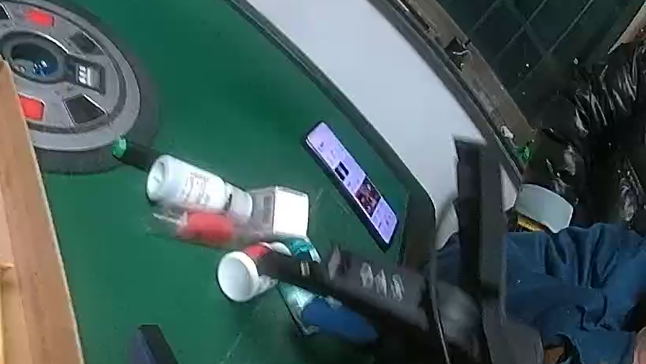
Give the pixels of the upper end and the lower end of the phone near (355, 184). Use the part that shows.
(312, 130) and (396, 240)
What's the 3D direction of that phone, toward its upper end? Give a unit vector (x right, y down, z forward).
[-0.65, -0.76, -0.07]
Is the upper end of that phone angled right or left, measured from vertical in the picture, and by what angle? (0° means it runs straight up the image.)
37° left
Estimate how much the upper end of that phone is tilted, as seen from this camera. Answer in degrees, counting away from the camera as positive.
-7
